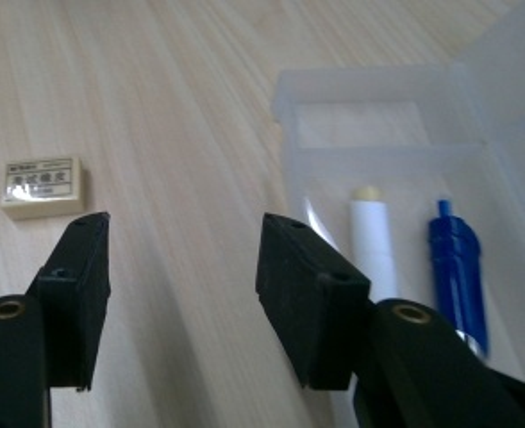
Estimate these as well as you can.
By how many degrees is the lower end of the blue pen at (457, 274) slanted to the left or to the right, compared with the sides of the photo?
11° right

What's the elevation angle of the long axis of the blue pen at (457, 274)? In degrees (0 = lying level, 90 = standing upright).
2°

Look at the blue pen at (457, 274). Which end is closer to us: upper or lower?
Lower

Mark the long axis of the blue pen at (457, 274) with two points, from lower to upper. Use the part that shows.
(472, 355) and (442, 200)

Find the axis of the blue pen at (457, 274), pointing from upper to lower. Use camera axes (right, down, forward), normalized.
x=-0.02, y=0.90, z=-0.43

